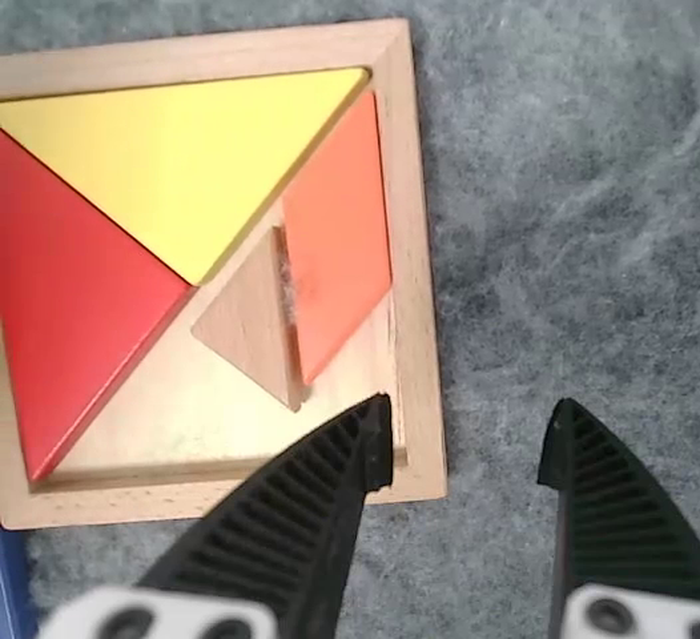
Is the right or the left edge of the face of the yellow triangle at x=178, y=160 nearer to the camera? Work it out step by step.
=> Normal (right, down, forward): (-0.14, 0.15, -0.98)
Result: the right edge
